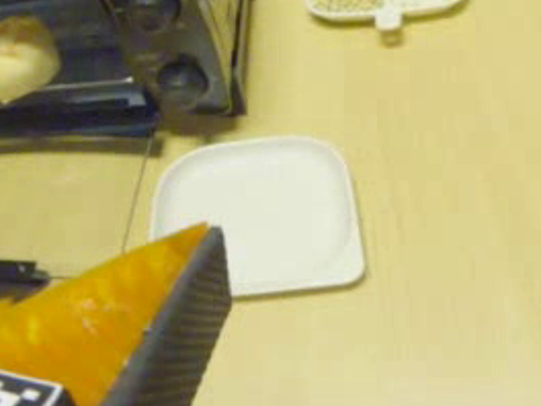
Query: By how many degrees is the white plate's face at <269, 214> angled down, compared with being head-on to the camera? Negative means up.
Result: -34
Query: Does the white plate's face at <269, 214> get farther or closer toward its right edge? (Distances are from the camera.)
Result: Closer.
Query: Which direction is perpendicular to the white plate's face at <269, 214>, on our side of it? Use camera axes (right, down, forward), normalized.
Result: (-0.26, -0.56, -0.79)
